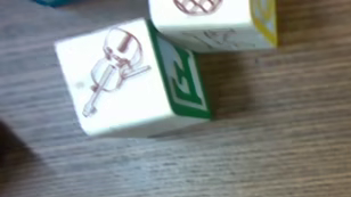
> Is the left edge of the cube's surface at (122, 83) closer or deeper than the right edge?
Deeper
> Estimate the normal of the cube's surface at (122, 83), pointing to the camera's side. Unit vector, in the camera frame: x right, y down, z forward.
(-0.49, -0.08, -0.87)
